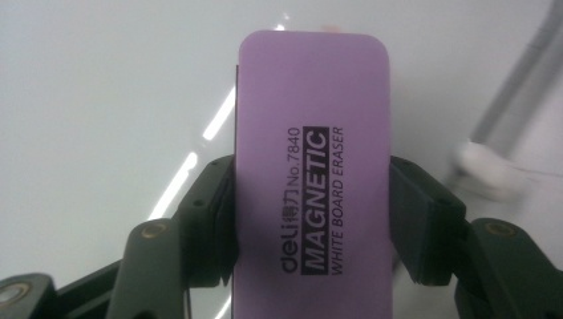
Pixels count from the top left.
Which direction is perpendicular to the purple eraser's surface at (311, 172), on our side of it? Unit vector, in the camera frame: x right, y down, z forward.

(0.02, -0.05, -1.00)

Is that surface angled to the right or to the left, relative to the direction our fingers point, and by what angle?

right by 2°

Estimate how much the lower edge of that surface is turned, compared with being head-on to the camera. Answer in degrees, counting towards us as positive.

0

